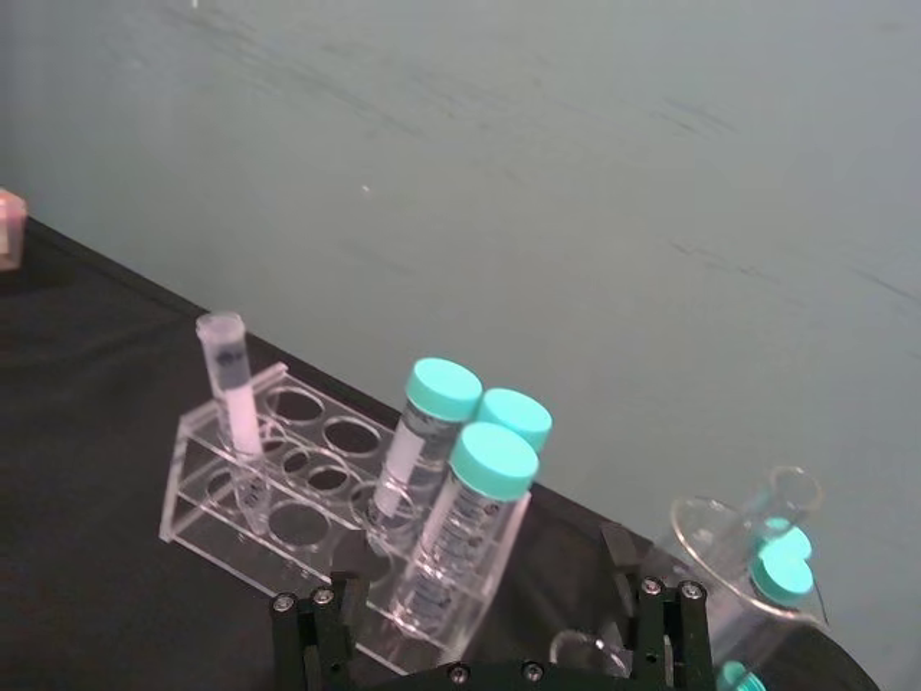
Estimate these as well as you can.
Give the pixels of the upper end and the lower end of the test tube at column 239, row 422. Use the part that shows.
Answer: column 218, row 312 and column 261, row 534
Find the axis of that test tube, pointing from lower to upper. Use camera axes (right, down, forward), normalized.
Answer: x=0.03, y=-0.88, z=-0.47
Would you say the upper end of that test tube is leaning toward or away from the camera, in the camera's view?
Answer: toward
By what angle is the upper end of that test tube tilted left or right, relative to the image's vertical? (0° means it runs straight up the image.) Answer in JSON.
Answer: {"direction": "left", "degrees": 11}
